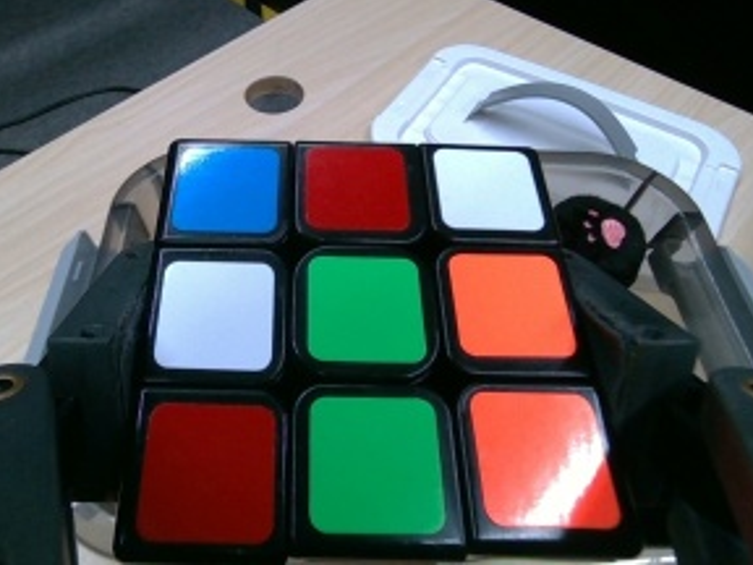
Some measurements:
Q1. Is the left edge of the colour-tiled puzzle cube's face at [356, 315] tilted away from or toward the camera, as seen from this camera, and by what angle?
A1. Toward by 7 degrees.

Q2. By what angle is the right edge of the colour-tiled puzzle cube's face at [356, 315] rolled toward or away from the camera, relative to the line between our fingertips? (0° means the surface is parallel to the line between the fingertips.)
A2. Away by 1 degree.

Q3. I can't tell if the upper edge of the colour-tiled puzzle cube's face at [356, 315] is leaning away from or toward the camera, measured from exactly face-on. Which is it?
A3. Away.

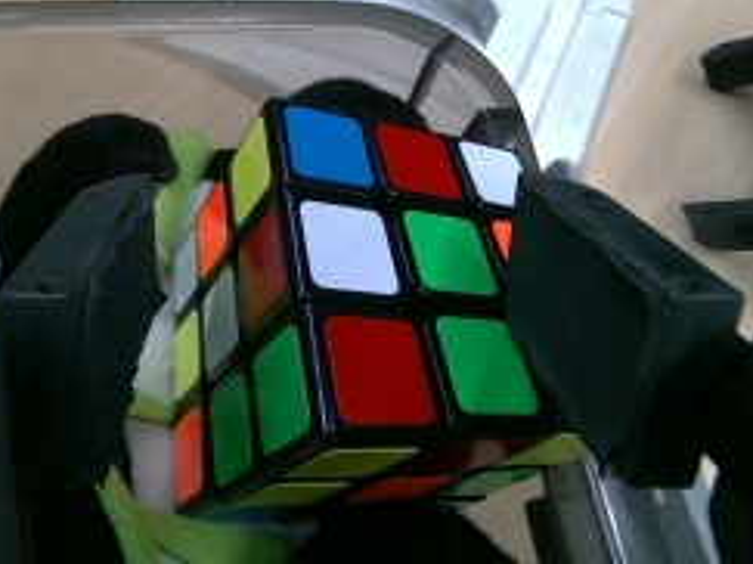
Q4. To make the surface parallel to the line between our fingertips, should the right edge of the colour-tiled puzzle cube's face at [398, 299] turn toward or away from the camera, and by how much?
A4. Turn it toward the camera by 19 degrees.

